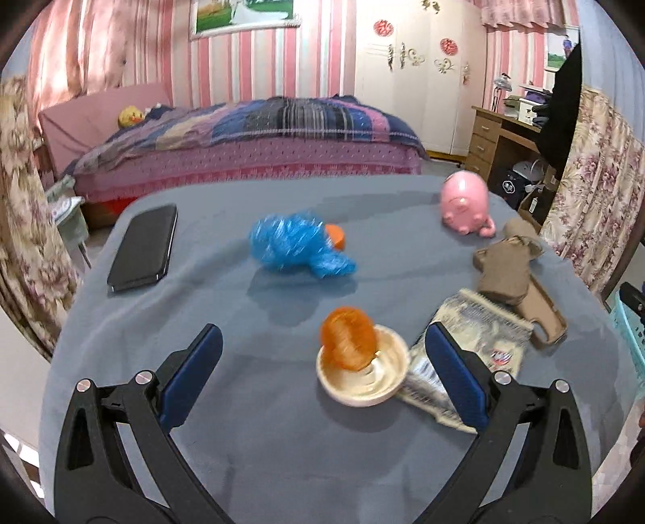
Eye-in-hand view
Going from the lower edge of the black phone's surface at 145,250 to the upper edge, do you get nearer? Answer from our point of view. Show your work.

Normal (right, down, forward): [0.04, -0.72, -0.69]
Result: No.

